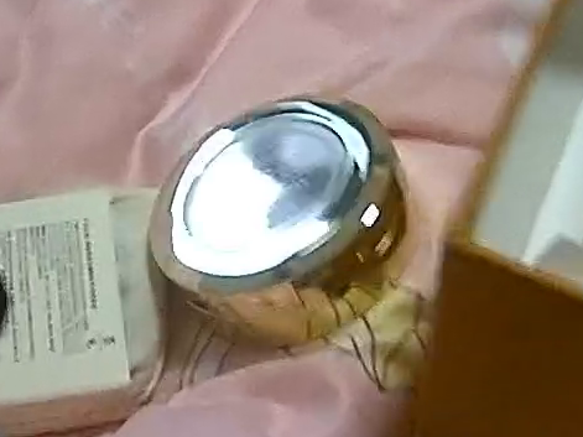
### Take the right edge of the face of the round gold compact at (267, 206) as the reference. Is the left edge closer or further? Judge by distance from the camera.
Further

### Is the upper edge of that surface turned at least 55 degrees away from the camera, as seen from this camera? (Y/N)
N

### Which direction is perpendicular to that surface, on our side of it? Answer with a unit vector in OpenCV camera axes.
(-0.29, -0.56, -0.78)

